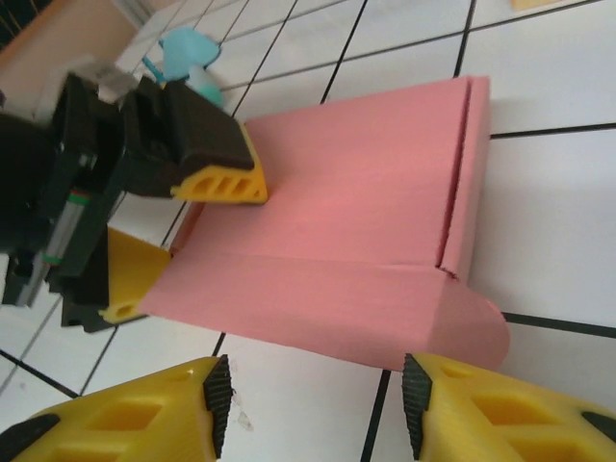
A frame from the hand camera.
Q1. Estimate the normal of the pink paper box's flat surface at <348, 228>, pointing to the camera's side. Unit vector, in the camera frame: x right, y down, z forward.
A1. x=-0.47, y=-0.54, z=-0.70

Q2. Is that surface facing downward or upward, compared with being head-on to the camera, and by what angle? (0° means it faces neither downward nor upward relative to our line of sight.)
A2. Upward by 36 deg.

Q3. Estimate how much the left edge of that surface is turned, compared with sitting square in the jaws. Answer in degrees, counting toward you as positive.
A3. -27

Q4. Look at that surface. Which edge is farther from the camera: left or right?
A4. The left edge.

